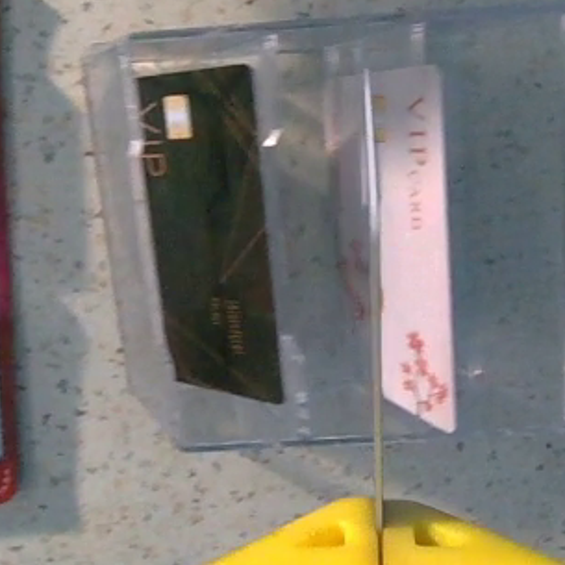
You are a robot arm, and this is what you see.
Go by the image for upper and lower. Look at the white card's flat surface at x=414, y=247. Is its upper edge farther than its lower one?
No

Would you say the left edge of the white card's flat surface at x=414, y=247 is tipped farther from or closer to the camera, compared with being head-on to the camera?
Farther from the camera

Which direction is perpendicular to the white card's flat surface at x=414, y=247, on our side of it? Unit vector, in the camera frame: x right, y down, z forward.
(-0.88, 0.16, -0.45)

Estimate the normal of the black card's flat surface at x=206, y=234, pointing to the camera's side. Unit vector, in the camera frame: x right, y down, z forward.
(-0.62, 0.21, -0.75)

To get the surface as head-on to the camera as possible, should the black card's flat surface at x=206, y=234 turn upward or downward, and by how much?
Turn it upward by 13 degrees

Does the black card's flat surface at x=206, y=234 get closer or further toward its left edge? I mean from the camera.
Further

